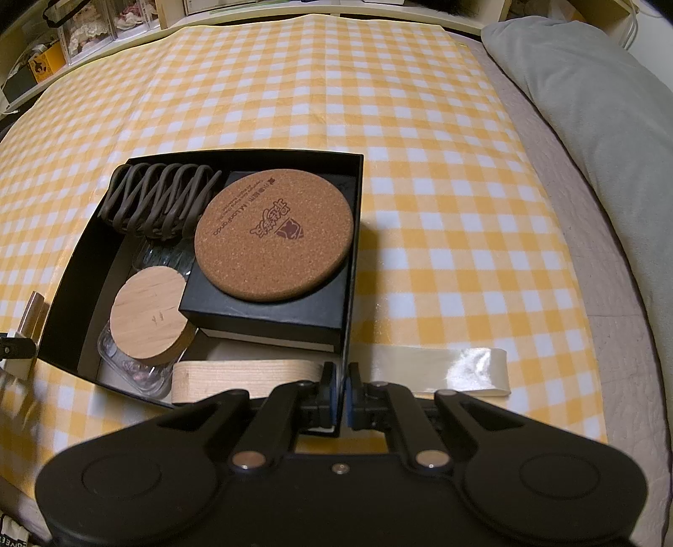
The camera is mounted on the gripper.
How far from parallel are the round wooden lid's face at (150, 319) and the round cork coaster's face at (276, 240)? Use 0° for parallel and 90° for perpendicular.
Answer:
1°
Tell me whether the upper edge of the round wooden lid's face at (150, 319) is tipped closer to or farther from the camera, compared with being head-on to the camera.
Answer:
Farther
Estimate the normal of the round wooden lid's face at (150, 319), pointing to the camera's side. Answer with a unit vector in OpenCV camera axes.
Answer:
(0.02, -0.48, -0.88)
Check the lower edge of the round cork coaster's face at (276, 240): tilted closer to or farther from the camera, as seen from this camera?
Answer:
Closer
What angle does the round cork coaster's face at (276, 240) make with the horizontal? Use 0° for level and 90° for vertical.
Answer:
4°
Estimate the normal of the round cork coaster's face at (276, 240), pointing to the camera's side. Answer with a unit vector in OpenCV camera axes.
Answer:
(0.01, -0.48, -0.88)
